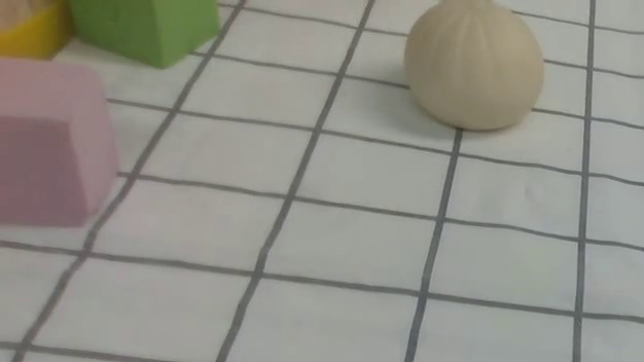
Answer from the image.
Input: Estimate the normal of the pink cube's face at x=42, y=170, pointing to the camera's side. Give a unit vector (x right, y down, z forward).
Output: (-0.04, 0.57, -0.82)
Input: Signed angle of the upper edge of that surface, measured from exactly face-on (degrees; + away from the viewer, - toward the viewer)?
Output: -36
